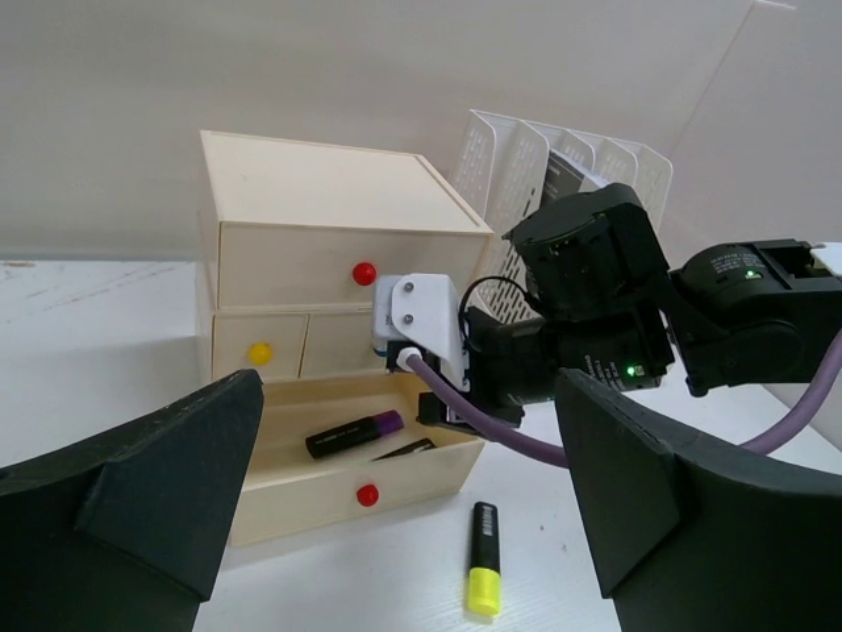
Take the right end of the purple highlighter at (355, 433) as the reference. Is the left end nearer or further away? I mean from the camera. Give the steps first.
Ends: left (307, 450); right (401, 417)
Axis, right to left (right, down, forward): (-0.82, 0.18, -0.55)
Result: Nearer.
